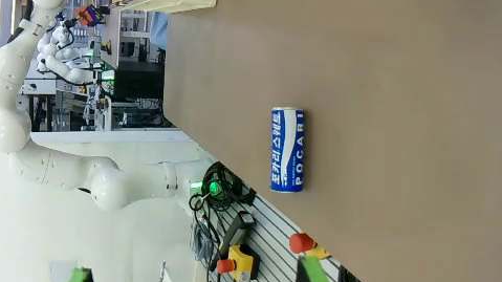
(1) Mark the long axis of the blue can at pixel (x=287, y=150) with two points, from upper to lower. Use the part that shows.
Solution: (x=288, y=108) and (x=285, y=192)
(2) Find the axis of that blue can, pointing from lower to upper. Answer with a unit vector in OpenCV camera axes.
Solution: x=0.03, y=-1.00, z=-0.04
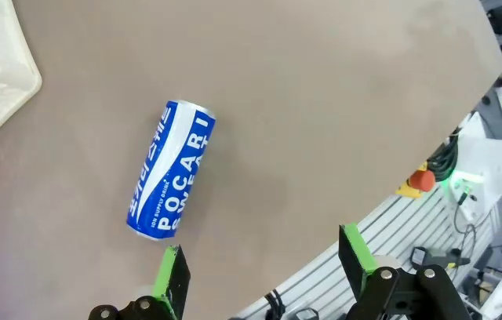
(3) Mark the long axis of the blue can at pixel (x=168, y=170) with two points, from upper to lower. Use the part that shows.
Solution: (x=193, y=103) and (x=146, y=237)
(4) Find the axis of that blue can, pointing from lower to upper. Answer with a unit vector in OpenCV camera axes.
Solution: x=0.35, y=-0.94, z=0.00
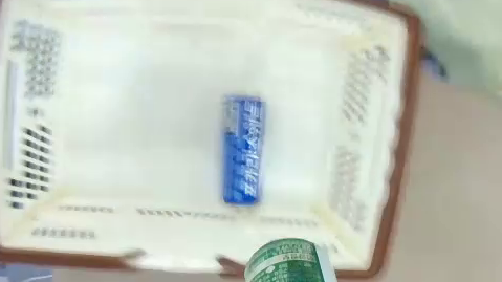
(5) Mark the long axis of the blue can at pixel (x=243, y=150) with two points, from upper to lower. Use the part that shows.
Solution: (x=246, y=96) and (x=240, y=204)
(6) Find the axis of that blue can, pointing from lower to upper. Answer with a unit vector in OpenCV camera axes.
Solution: x=0.05, y=-0.99, z=-0.15
